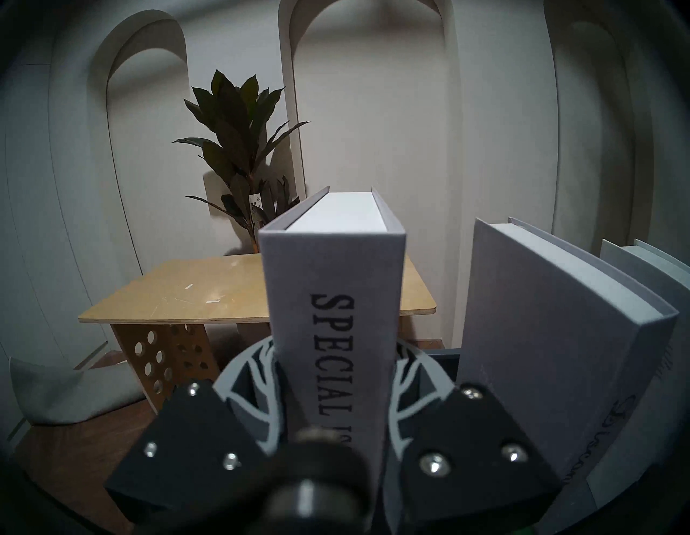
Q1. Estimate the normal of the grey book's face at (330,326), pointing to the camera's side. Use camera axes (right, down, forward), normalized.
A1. [-0.05, 0.36, -0.93]

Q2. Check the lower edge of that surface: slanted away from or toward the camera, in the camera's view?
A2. away

